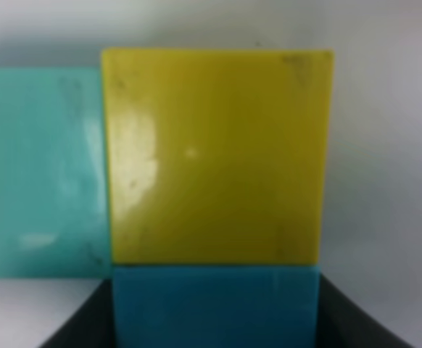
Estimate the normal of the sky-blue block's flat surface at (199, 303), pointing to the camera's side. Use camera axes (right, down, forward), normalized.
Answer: x=0.02, y=0.24, z=-0.97
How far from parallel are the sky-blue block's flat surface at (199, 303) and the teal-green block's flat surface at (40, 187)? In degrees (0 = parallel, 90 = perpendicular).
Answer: 10 deg
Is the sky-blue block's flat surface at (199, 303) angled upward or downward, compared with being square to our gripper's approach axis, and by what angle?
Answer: up by 8 deg
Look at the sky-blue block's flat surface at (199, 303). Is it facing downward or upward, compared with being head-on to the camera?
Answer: down
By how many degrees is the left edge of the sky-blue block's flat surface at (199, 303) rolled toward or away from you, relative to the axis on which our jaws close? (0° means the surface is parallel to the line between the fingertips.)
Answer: away by 2 deg
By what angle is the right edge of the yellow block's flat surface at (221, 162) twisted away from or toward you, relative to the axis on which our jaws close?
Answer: 0 deg
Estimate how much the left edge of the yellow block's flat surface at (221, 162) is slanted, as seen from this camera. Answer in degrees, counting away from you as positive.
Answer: -4
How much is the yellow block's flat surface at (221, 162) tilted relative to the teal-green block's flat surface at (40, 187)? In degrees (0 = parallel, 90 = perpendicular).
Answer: 12 deg
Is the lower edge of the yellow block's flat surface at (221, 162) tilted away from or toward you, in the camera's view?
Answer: away
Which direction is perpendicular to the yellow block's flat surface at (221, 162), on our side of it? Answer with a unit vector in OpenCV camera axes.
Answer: x=0.05, y=0.21, z=-0.98
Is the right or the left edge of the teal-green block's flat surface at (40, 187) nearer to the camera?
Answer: right
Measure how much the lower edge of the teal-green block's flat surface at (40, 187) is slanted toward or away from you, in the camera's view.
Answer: away by 15 deg
